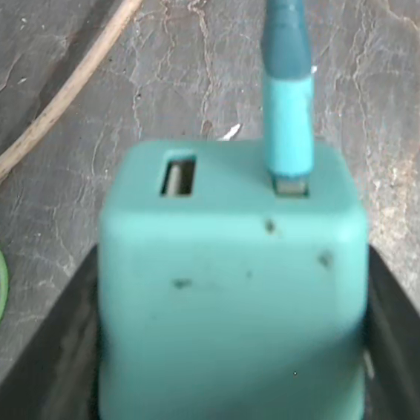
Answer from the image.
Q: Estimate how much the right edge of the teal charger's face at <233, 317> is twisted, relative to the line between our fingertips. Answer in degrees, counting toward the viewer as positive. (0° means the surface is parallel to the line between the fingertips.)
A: 0
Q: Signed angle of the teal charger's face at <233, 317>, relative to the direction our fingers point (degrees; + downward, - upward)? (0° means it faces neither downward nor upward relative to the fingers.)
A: -18
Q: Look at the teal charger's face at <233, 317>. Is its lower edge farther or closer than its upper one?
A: farther
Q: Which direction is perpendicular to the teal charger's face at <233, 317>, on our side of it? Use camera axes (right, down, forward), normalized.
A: [-0.03, 0.53, -0.85]
